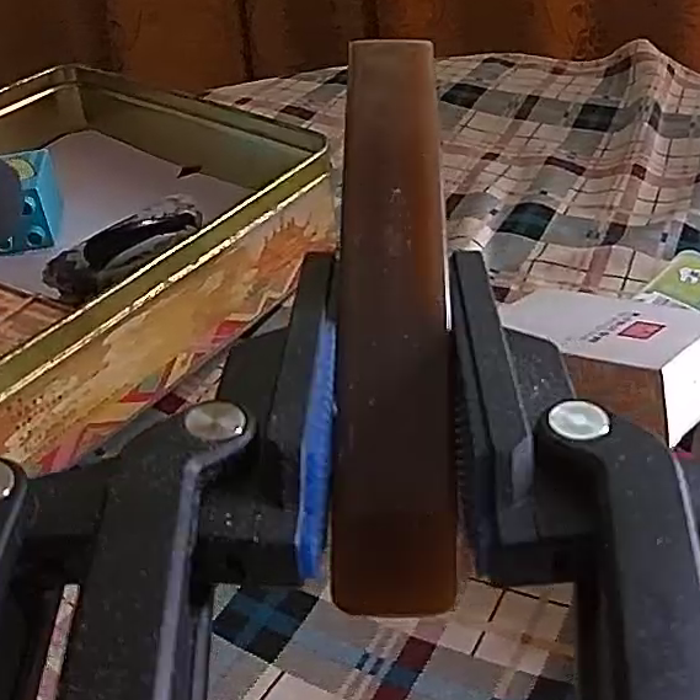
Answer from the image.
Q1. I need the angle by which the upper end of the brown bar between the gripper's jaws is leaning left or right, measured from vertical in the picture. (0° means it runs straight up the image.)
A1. 0 degrees

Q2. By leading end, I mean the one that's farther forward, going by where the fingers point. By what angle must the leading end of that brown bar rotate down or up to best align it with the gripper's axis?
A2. Turn it down by 34 degrees

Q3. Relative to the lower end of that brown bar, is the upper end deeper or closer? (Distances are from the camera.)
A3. Deeper

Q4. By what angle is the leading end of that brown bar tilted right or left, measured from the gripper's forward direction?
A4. 0 degrees

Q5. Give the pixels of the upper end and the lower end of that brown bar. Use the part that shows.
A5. 392,41 and 391,615

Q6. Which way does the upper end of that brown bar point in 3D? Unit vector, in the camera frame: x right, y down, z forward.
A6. (0.03, -0.94, 0.35)

